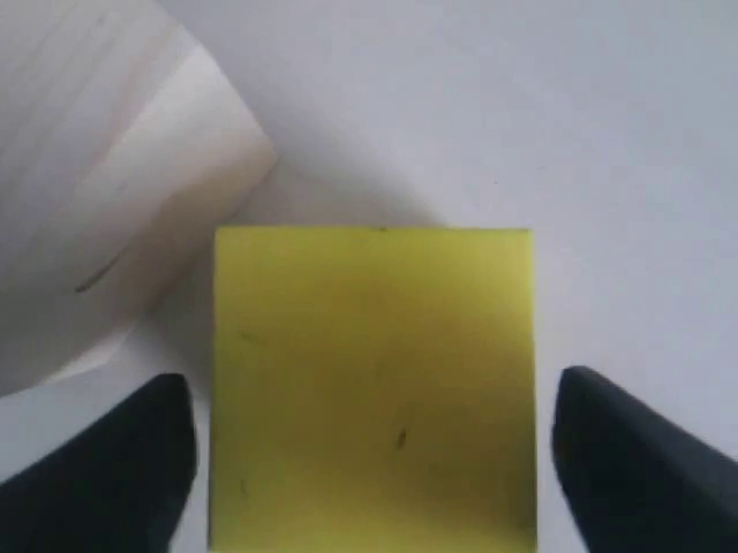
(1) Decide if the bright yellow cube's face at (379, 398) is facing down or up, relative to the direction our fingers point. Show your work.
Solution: Normal (right, down, forward): [0.01, -0.07, -1.00]
Fingers: [-0.02, -0.38, 0.92]
Result: Up
